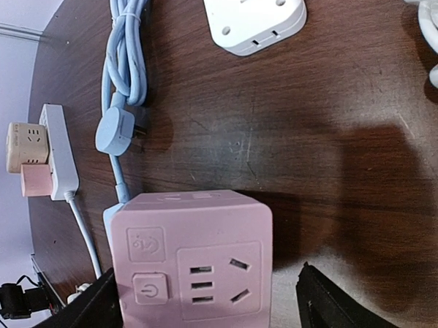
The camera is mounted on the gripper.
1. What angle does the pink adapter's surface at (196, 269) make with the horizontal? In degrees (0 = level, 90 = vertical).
46 degrees
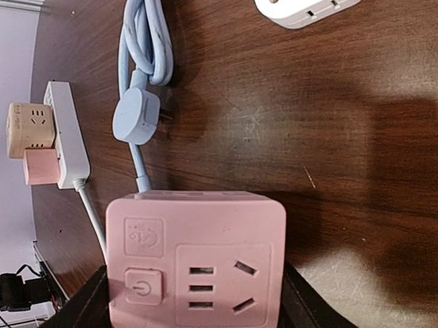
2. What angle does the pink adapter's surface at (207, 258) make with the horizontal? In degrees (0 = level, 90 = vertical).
45 degrees
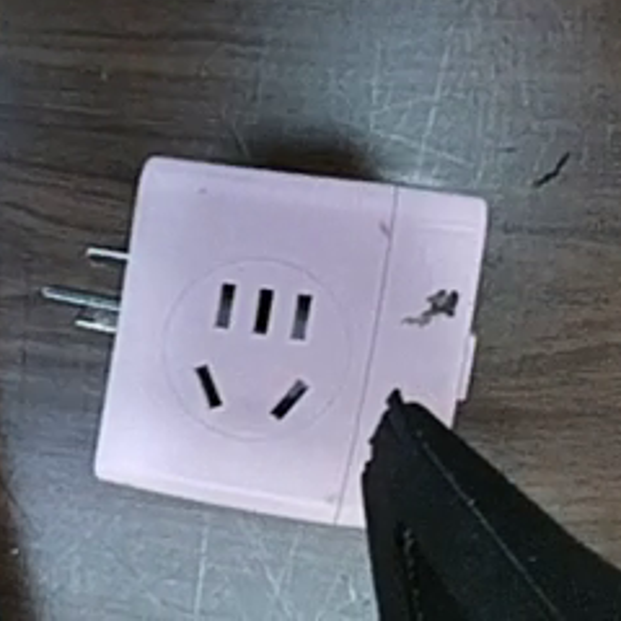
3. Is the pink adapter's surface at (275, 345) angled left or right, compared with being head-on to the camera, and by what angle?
left by 5 degrees
